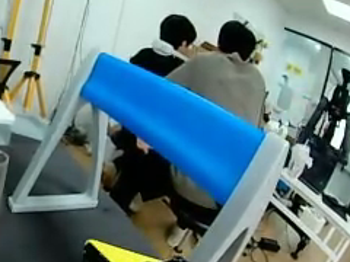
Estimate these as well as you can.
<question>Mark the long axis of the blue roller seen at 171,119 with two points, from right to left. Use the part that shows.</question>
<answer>243,175 and 92,69</answer>
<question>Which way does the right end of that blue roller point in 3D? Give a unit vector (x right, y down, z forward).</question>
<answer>(0.67, 0.46, -0.58)</answer>
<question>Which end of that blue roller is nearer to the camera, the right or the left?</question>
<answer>the right end</answer>
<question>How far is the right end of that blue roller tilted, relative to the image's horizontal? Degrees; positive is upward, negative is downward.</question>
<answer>-35</answer>
